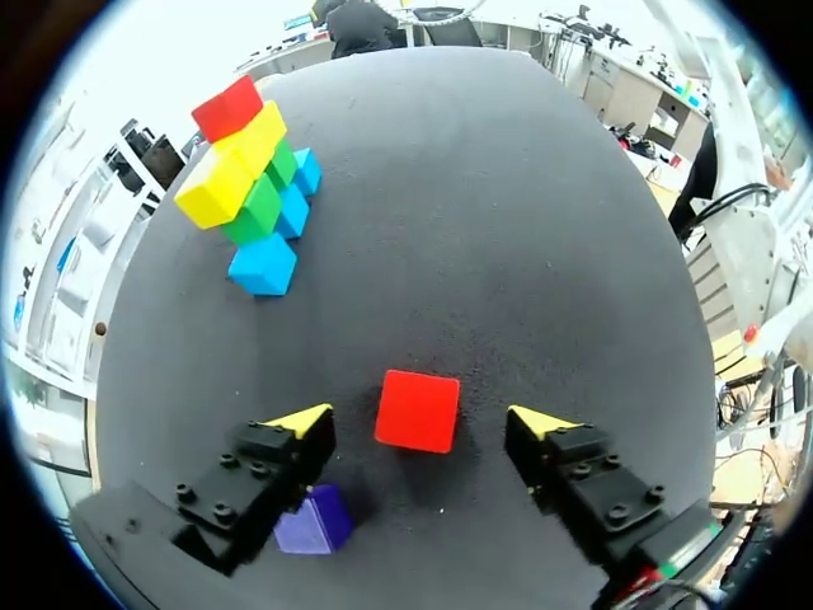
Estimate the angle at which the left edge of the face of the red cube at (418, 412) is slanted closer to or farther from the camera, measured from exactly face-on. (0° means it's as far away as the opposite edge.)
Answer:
farther by 4°
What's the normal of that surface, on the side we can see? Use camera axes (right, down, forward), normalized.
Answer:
[-0.11, -0.40, -0.91]
